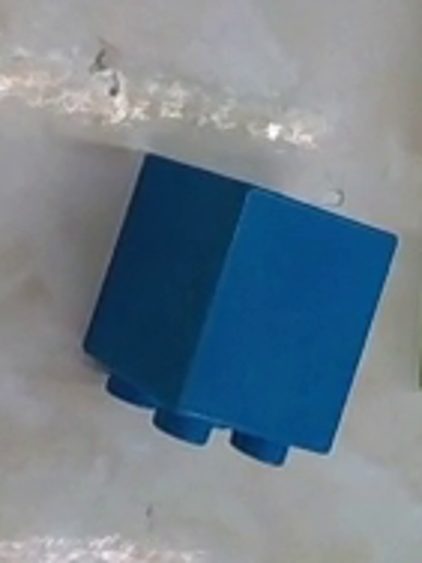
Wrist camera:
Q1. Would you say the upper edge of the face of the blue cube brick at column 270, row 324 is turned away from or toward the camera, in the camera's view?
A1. Toward the camera

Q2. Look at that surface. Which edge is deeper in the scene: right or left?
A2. The right edge

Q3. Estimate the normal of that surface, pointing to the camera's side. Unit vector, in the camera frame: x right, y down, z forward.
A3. (0.51, 0.25, -0.83)

